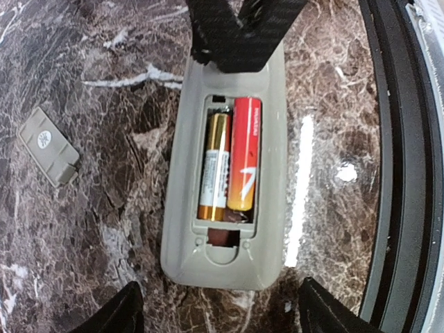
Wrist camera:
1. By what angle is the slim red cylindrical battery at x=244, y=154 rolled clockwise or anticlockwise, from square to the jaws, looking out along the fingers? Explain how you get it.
Ends: upper x=248, y=98; lower x=239, y=210
Axis, lower to upper (right, down, forward): [0.09, -0.99, 0.07]
Fingers: [-0.02, -0.40, 0.92]
Result: Clockwise by 7°
